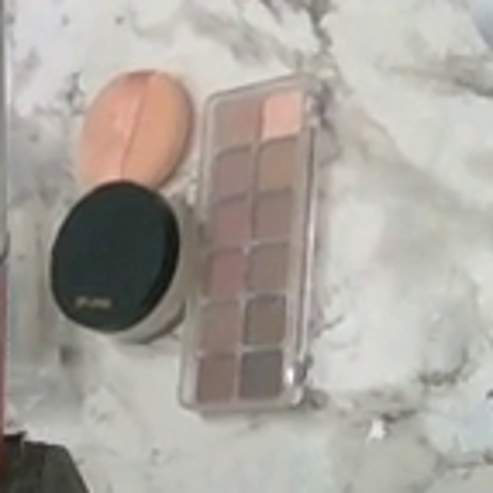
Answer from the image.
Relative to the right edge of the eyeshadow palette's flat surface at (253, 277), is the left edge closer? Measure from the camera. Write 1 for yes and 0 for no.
0
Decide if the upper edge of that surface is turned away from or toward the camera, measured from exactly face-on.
Away from the camera.
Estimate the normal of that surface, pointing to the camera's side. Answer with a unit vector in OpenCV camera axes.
[-0.59, -0.27, -0.76]
